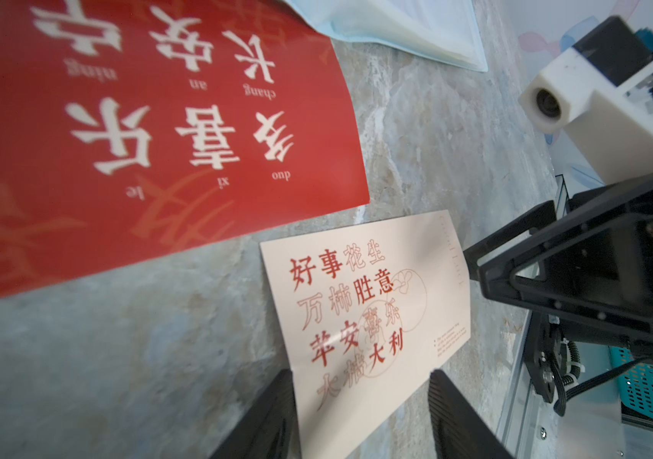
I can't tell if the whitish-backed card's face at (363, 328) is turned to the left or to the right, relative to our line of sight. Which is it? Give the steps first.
Normal (right, down, forward): x=0.55, y=-0.14, z=-0.82
Result: to the right
